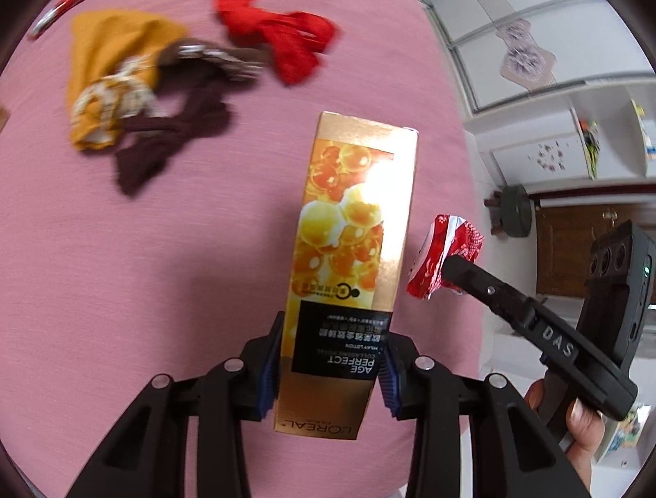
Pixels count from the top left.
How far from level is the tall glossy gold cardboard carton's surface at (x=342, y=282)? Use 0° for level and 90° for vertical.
25°.
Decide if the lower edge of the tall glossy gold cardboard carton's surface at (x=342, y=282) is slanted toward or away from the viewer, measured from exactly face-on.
Away.
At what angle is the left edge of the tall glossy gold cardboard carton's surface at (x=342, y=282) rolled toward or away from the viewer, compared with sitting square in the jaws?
3° toward.
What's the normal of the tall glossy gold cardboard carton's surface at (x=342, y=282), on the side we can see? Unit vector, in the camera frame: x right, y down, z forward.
[0.06, 0.07, -1.00]
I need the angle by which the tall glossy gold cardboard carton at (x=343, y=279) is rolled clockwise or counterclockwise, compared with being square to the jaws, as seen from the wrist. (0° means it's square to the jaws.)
9° CW.
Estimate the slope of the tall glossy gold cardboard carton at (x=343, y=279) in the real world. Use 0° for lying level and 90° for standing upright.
9°.
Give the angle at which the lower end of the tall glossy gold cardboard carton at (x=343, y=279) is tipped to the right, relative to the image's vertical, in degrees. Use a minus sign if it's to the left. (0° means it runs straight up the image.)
-10
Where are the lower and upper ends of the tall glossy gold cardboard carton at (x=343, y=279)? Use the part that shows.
(x=312, y=439) and (x=368, y=117)
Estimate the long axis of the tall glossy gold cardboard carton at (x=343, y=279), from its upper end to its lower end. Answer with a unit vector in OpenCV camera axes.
[-0.16, 0.99, 0.06]
